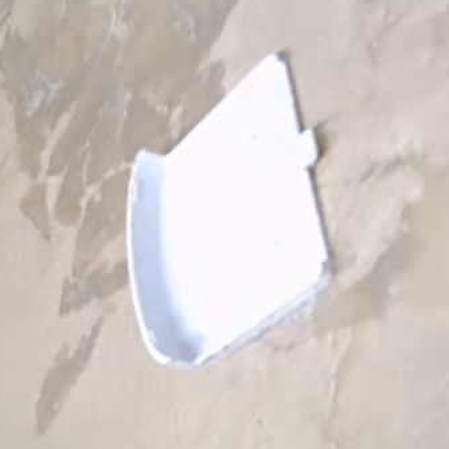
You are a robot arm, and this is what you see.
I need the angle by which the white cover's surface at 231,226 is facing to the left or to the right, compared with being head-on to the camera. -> 48° left
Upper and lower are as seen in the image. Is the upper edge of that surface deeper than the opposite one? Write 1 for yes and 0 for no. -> 1
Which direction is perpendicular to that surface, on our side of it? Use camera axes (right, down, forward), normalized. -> (-0.71, -0.31, -0.63)
